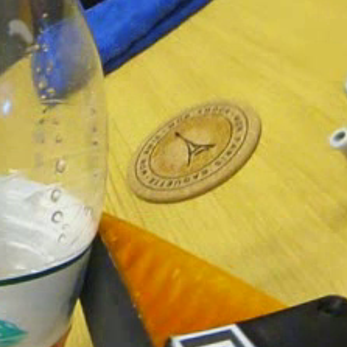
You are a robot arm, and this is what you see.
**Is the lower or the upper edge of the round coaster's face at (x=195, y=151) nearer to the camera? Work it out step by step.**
Normal (right, down, forward): x=-0.46, y=-0.67, z=-0.59
Result: the lower edge

